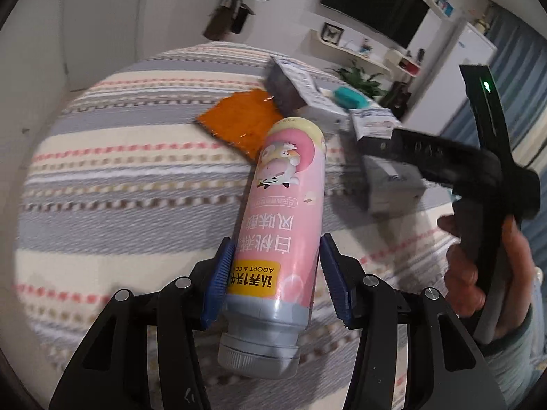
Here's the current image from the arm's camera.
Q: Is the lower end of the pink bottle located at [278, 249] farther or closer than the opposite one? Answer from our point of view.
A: closer
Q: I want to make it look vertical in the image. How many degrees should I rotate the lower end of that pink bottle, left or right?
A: turn it 10° right
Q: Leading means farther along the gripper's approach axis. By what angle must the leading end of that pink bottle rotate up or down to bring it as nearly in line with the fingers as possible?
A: turn it 40° down
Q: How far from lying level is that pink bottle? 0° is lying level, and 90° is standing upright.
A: 4°
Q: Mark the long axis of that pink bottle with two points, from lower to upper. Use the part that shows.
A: [255, 378] and [299, 117]
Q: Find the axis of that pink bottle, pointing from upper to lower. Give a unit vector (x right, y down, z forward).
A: [-0.17, 0.85, -0.50]
